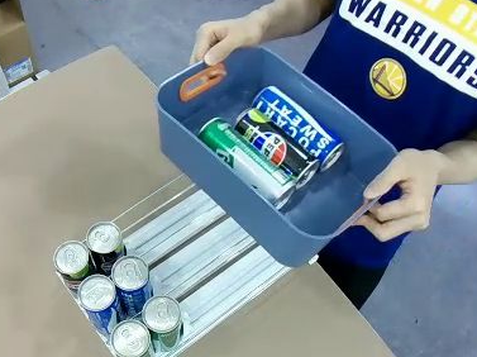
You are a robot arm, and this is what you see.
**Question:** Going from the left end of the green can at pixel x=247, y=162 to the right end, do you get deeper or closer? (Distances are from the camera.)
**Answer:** closer

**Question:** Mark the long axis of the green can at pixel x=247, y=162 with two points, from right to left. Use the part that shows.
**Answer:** x=288, y=199 and x=204, y=124

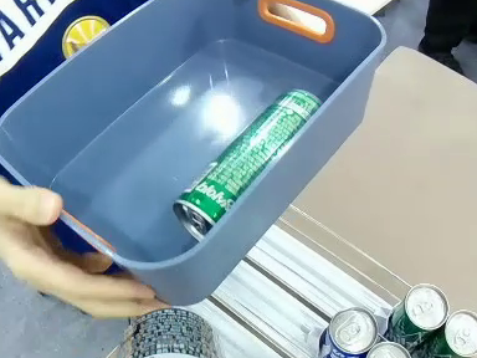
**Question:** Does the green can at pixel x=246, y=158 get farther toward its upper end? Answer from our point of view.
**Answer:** yes

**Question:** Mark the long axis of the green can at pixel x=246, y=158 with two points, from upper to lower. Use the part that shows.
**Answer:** x=309, y=91 and x=183, y=226

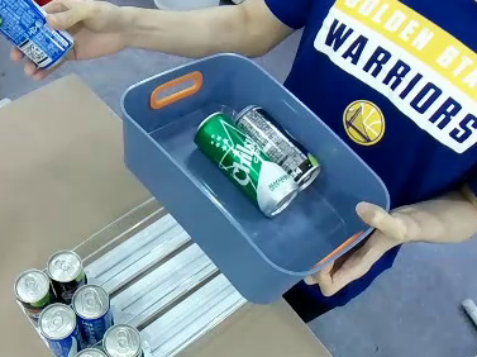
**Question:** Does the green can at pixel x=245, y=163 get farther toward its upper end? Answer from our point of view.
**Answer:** yes

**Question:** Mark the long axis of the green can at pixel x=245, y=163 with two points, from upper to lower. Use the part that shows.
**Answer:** x=204, y=120 and x=284, y=208

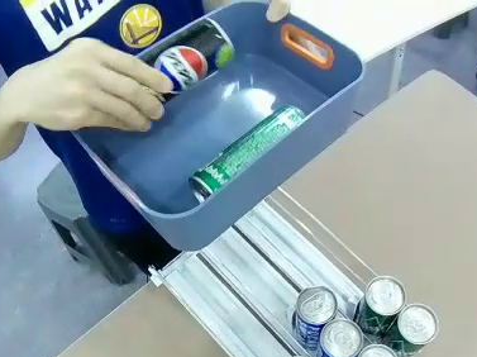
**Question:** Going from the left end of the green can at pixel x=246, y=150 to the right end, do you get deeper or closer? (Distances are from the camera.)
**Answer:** deeper

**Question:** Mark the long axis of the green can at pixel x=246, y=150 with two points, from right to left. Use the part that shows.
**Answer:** x=300, y=108 and x=193, y=192

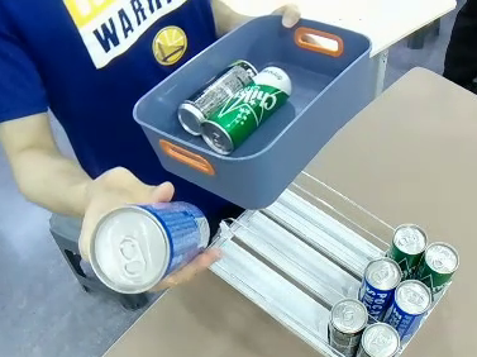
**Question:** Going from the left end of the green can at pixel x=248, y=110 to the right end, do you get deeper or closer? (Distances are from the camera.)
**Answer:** deeper

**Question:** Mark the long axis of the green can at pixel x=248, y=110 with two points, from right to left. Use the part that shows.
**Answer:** x=287, y=74 and x=210, y=147

